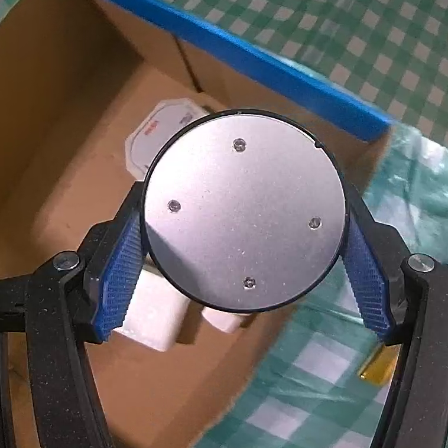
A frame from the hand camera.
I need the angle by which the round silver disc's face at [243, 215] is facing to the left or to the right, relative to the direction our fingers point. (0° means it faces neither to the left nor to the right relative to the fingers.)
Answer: left by 1 degree
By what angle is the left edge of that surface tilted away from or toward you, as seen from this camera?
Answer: away by 1 degree
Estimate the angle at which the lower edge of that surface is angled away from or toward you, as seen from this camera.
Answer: away by 6 degrees
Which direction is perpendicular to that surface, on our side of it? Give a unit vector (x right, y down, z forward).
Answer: (-0.07, 0.13, -0.99)
